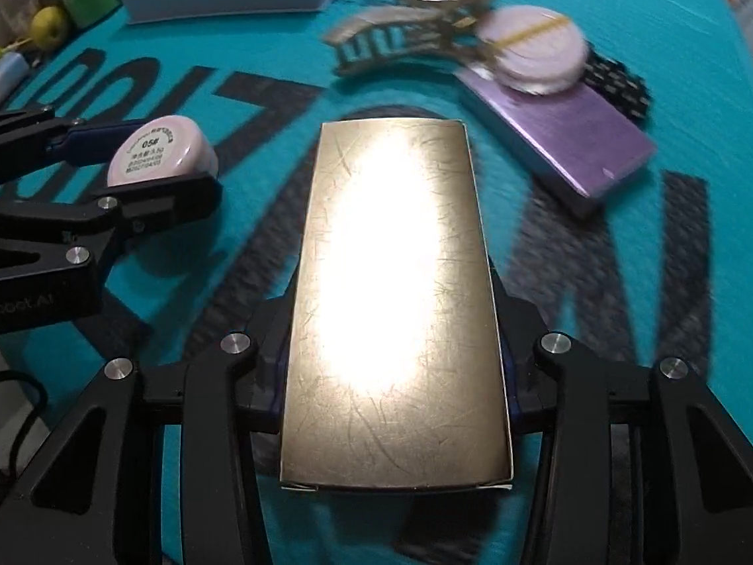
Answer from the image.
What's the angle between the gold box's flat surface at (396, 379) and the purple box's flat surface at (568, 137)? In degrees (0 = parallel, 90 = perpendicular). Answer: 8°
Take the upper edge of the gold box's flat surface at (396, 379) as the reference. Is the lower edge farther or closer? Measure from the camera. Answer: closer
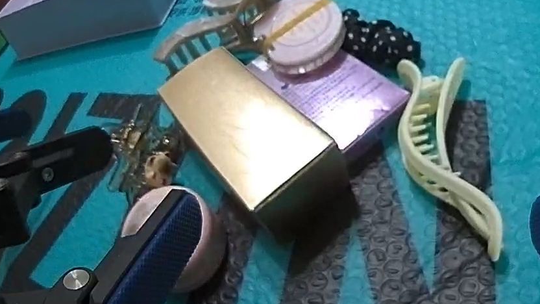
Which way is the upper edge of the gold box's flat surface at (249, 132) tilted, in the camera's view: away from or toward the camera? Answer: away from the camera
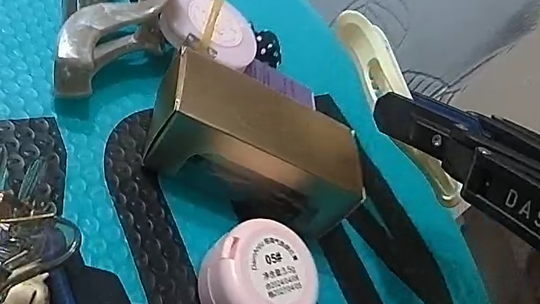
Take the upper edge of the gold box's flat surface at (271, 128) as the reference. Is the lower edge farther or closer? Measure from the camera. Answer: closer
